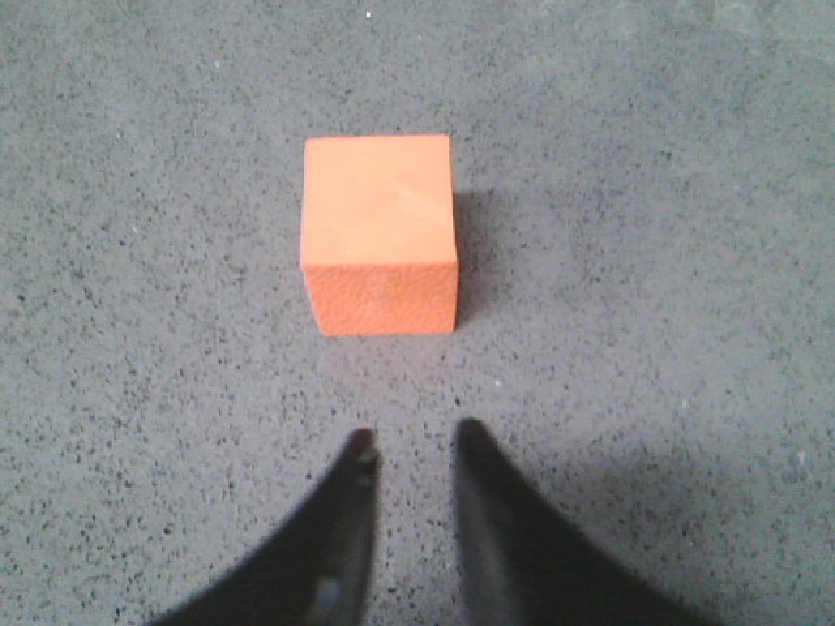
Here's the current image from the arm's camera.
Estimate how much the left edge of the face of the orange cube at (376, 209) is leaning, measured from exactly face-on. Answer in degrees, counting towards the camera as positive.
-4
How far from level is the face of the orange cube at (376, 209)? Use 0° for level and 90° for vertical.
1°
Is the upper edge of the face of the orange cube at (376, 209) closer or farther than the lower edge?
Farther
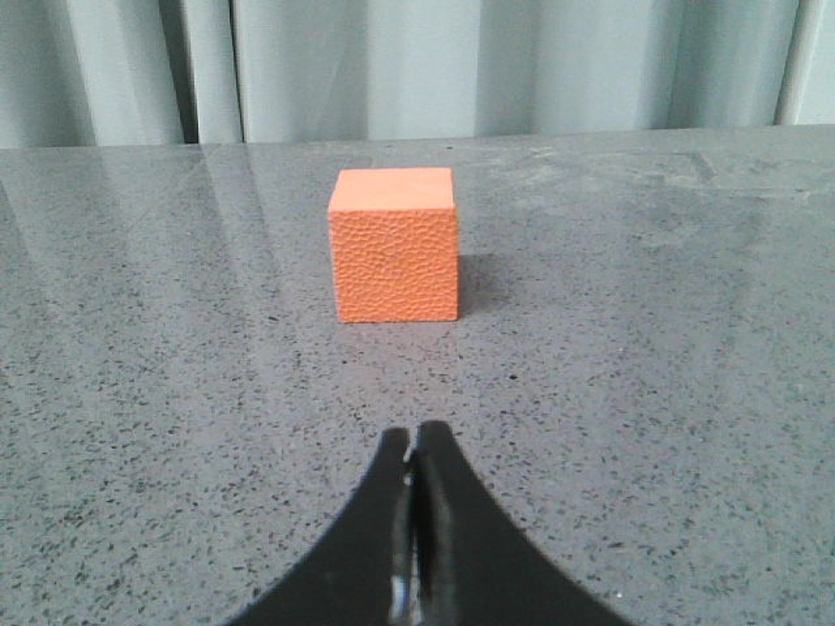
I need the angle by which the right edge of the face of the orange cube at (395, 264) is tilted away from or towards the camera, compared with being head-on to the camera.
2° towards the camera
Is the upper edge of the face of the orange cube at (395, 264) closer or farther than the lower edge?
Closer
